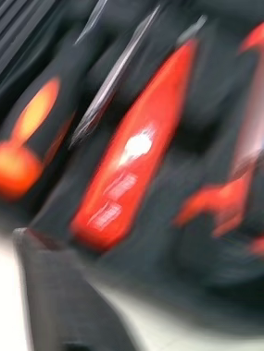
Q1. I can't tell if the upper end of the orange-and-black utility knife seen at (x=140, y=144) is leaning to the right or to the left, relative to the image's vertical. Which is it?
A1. right

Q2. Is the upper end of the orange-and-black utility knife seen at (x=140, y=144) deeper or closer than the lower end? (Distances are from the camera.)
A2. deeper

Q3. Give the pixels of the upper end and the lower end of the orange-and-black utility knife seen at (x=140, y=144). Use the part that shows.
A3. (x=203, y=17) and (x=90, y=246)

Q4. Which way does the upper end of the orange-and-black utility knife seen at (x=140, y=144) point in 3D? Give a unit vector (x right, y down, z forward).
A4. (0.32, -0.74, 0.60)

